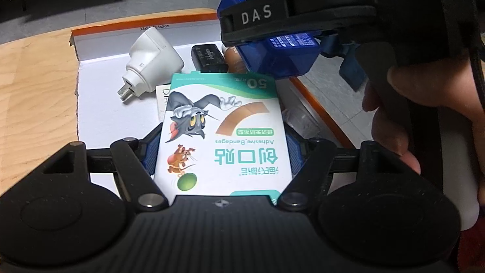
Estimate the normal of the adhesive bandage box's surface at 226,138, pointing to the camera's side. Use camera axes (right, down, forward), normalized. [0.07, -0.55, -0.83]
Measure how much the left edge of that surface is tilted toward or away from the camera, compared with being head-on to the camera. toward by 2 degrees
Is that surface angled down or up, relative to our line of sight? up
